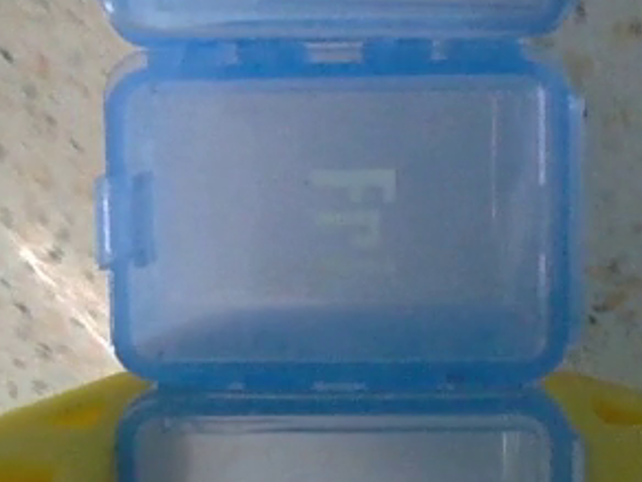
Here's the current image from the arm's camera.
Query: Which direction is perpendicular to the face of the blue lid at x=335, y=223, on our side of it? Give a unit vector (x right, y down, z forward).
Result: (-0.07, 0.20, -0.98)
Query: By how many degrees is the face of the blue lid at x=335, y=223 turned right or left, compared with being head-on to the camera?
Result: left by 3°
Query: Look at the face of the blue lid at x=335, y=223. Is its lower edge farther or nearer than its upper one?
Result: farther
